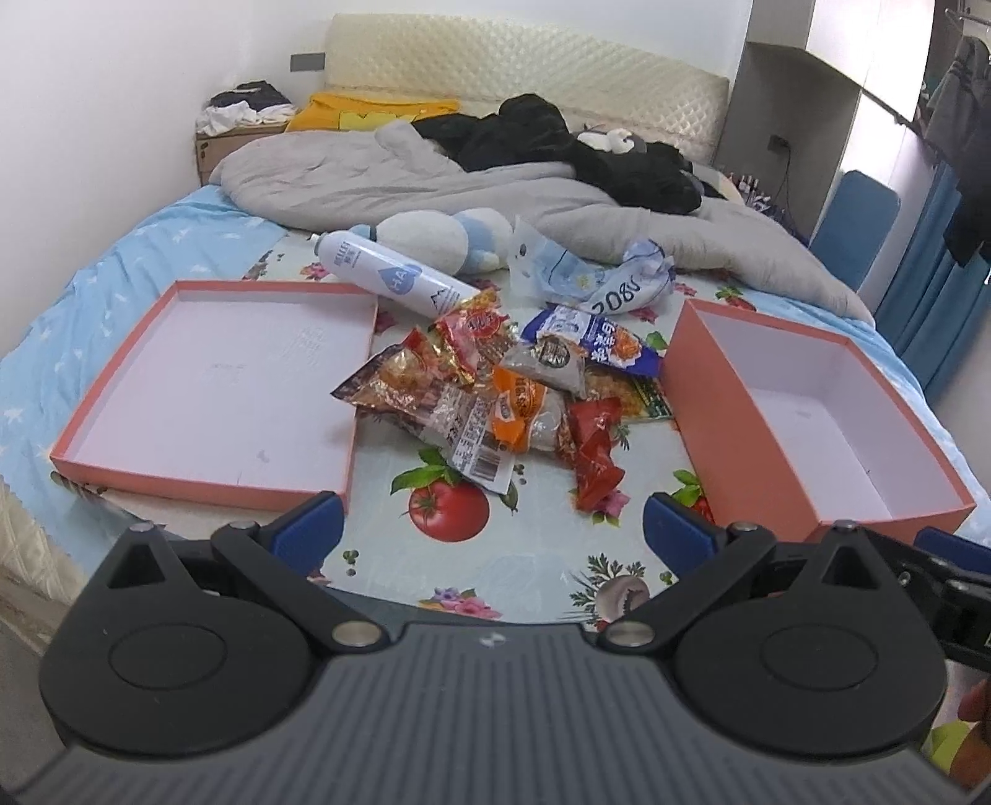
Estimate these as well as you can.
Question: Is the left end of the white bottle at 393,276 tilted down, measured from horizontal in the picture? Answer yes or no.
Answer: No

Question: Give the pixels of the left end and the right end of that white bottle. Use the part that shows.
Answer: 316,242 and 469,311

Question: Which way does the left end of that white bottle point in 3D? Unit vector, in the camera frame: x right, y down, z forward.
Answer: x=-0.90, y=-0.41, z=-0.15

